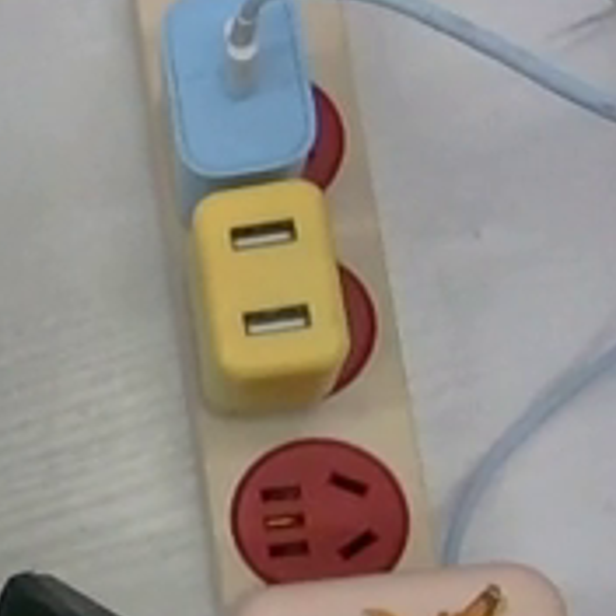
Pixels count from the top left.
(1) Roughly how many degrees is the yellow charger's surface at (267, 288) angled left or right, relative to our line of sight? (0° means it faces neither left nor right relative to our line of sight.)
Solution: right by 3 degrees
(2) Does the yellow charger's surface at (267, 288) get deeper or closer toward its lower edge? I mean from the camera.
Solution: closer
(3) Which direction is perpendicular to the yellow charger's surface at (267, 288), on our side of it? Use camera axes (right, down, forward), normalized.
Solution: [0.07, -0.25, -0.97]
